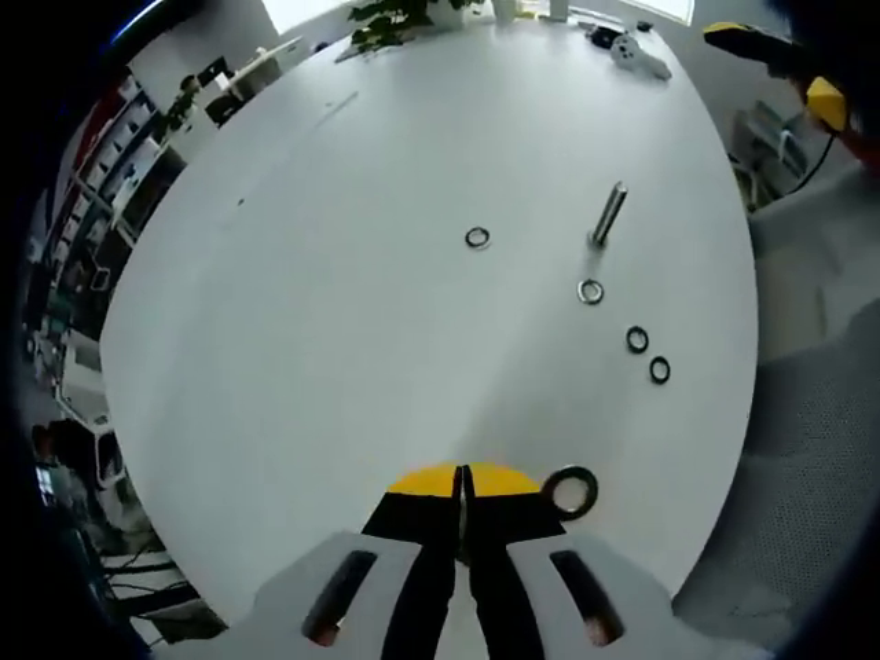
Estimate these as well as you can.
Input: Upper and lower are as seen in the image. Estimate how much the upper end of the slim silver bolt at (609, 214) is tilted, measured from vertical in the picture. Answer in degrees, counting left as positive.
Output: -24
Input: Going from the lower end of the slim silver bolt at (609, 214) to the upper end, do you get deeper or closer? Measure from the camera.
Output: Closer
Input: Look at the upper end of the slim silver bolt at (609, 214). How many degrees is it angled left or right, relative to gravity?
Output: 0°
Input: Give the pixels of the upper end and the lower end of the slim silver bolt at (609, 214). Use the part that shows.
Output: (623, 182) and (594, 245)
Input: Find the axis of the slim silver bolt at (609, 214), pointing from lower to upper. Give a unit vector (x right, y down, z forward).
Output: (-0.19, -0.30, -0.94)
